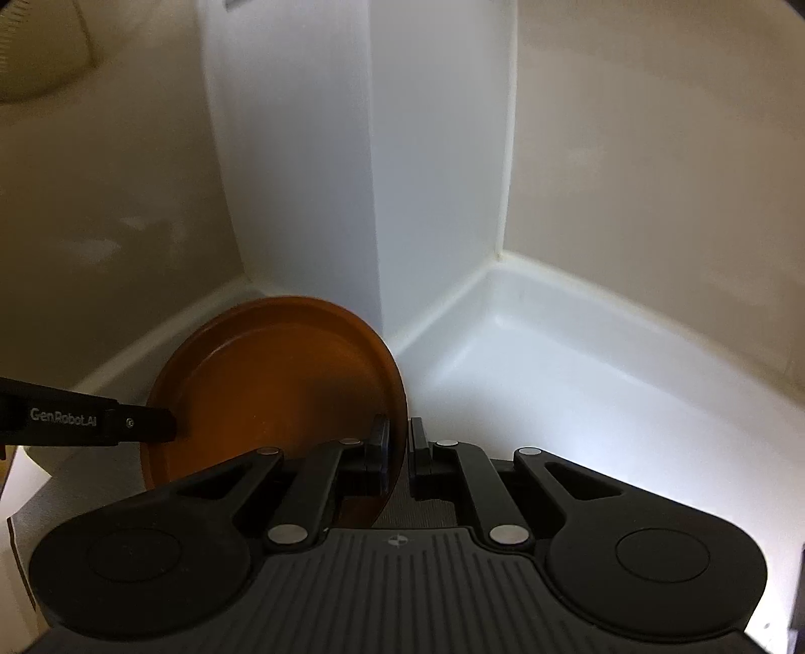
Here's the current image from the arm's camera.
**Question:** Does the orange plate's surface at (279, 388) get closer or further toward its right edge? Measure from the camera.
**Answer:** Closer.

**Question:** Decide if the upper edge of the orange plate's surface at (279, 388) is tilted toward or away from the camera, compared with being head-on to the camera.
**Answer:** Away.

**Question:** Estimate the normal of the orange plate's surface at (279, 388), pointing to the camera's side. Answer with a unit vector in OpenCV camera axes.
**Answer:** [-0.10, -0.49, -0.86]

